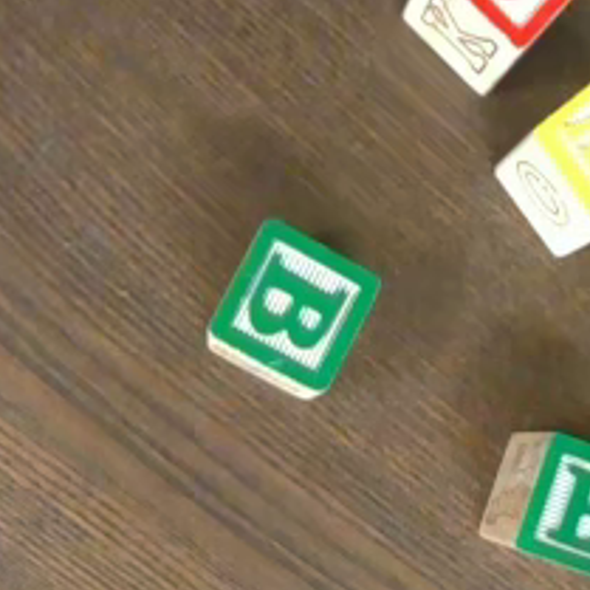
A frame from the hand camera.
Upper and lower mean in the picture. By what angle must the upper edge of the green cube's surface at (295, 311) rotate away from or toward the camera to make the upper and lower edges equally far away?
turn it 6 degrees toward the camera
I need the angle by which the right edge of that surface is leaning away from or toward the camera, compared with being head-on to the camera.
3 degrees away
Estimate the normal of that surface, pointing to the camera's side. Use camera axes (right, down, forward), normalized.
(0.06, -0.13, -0.99)
